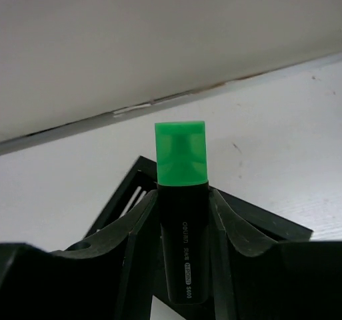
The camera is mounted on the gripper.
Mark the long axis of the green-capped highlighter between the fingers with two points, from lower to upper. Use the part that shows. (189, 303) and (180, 122)
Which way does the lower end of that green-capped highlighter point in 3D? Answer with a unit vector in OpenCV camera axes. [0.05, 0.99, 0.13]
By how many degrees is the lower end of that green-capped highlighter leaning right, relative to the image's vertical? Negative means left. 3
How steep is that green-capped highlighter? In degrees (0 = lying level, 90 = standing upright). 38 deg
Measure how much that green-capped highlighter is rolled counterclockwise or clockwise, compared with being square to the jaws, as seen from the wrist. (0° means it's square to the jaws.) counterclockwise by 2 deg
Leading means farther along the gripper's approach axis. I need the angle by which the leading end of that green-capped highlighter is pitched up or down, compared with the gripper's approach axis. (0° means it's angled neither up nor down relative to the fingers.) up by 48 deg
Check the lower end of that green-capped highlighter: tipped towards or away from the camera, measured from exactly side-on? away
